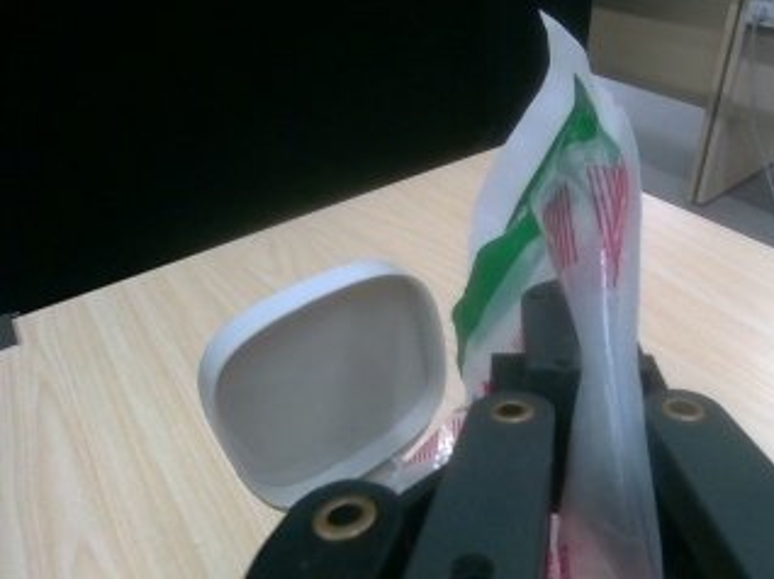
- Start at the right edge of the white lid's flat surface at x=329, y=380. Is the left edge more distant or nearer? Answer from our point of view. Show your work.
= Normal (right, down, forward): (0.56, 0.45, -0.69)
Result: nearer
